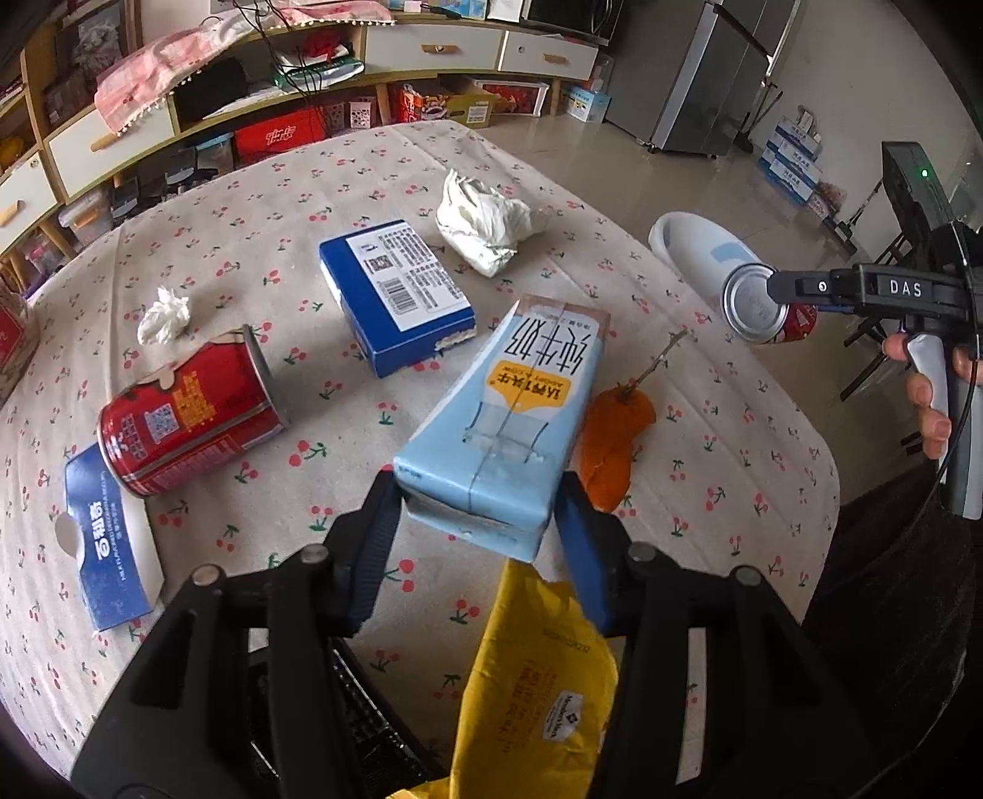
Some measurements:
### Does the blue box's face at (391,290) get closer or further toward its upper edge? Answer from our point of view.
further

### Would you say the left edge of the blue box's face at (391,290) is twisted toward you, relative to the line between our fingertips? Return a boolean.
true

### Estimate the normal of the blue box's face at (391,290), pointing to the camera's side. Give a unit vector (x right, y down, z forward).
[0.19, -0.45, -0.87]

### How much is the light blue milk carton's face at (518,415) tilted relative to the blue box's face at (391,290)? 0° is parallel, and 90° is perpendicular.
19 degrees

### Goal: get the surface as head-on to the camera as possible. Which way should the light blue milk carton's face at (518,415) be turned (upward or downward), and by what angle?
turn it 40 degrees down

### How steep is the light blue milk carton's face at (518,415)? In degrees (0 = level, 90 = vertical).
18 degrees

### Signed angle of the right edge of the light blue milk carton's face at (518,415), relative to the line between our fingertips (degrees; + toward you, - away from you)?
2

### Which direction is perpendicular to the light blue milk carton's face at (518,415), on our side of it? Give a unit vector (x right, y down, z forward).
[0.01, -0.68, -0.73]

